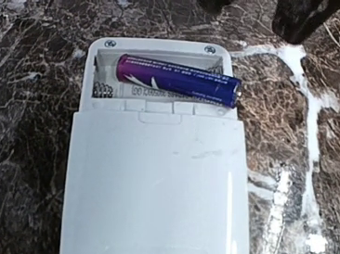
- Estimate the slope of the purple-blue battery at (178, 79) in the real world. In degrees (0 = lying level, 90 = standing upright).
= 9°.
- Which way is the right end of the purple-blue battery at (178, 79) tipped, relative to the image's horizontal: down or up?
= Down.
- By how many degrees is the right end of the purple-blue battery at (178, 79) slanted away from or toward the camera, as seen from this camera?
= Toward the camera by 12°.
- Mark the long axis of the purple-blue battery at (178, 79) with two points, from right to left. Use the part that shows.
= (238, 96) and (116, 66)
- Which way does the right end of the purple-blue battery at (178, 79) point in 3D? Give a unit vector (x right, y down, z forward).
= x=0.94, y=0.27, z=-0.20
